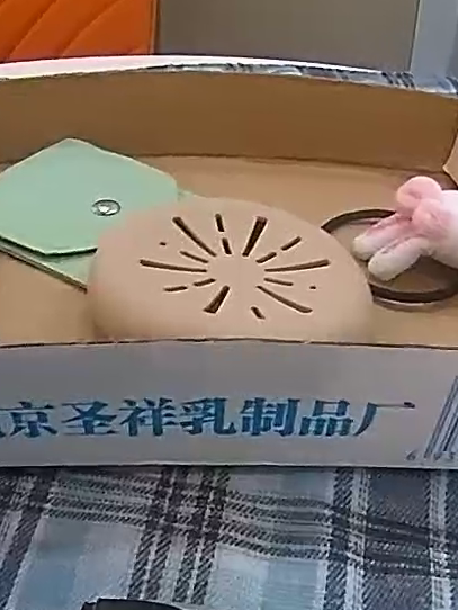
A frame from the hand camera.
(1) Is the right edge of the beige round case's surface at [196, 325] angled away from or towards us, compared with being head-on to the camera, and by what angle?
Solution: 9 degrees away from us
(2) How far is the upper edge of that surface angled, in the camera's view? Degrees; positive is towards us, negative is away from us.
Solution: -51
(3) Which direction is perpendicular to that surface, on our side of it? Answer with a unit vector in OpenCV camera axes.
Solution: (0.13, -0.79, -0.60)
